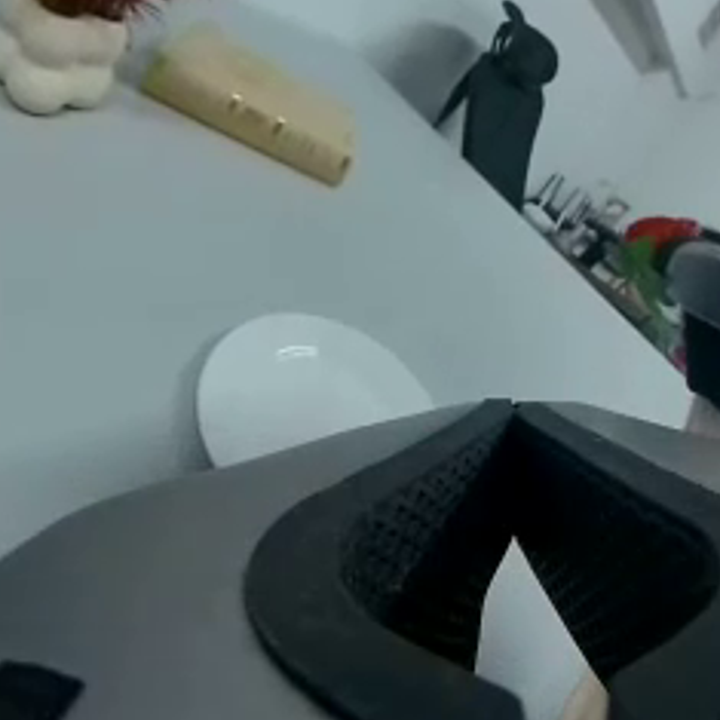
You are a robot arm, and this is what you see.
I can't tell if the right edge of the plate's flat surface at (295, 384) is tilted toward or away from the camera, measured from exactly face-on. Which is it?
Away.
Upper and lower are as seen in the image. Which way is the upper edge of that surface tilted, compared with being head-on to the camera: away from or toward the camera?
Away.
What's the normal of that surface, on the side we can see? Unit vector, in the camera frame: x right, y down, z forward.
(0.47, -0.56, -0.68)
